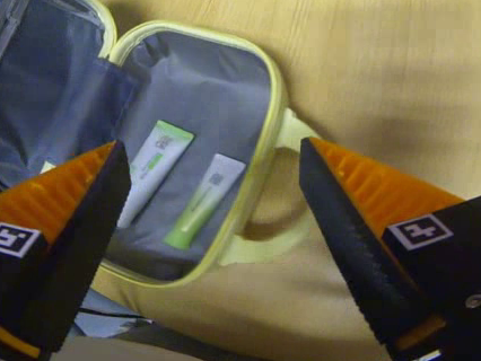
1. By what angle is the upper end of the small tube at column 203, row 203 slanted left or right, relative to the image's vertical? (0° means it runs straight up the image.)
34° right.
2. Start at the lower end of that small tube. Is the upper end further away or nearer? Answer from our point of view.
Nearer.
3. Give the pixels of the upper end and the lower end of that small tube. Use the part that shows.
column 231, row 158 and column 172, row 247
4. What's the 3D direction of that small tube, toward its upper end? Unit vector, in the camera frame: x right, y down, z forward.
x=0.45, y=-0.89, z=-0.13
